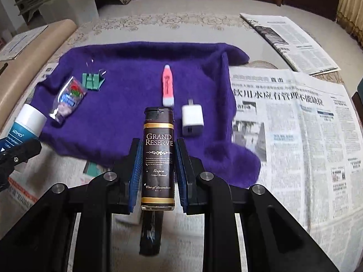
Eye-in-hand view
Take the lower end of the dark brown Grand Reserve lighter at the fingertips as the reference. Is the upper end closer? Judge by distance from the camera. nope
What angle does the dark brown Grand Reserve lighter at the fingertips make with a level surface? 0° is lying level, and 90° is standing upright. 0°
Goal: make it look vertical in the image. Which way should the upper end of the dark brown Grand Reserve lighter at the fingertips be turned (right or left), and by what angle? turn it 1° left
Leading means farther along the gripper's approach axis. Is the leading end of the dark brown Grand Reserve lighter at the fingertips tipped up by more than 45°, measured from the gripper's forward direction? nope
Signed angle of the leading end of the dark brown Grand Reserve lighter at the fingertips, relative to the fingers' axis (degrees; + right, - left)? 1
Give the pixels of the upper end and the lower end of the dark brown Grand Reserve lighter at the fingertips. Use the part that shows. [158, 107] and [157, 210]
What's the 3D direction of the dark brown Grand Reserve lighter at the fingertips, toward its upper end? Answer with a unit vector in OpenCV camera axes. [-0.06, -0.89, 0.45]
